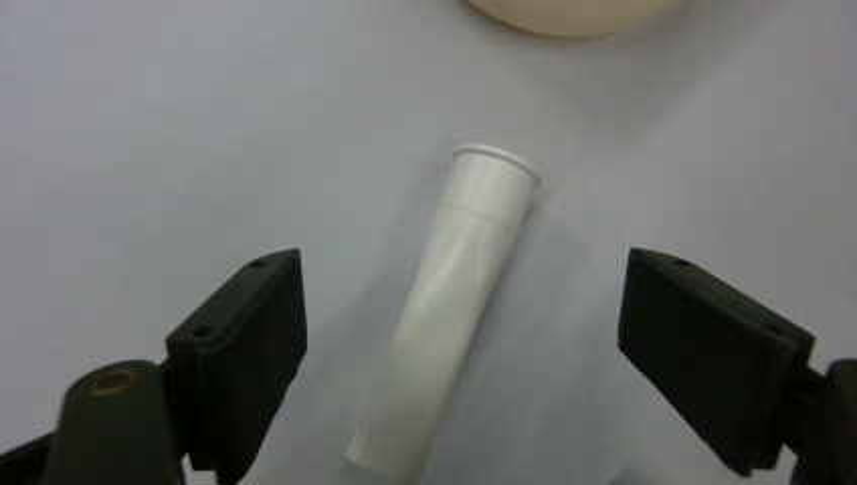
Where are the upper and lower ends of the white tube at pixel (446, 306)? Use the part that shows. (507, 151) and (379, 475)
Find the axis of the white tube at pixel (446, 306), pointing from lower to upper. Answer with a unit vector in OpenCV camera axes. [0.37, -0.92, 0.09]
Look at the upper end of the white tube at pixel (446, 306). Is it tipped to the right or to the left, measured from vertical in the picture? right
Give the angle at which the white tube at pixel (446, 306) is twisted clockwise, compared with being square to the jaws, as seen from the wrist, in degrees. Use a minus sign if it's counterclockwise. 24
